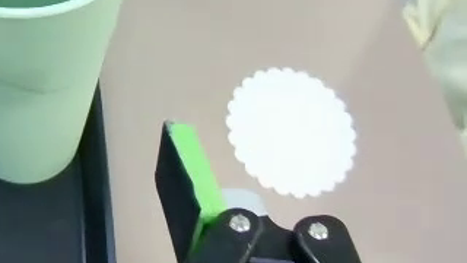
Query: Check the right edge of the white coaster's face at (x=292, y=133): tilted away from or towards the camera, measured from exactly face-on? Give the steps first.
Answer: Normal (right, down, forward): [0.30, -0.48, -0.82]
Result: Away from the camera
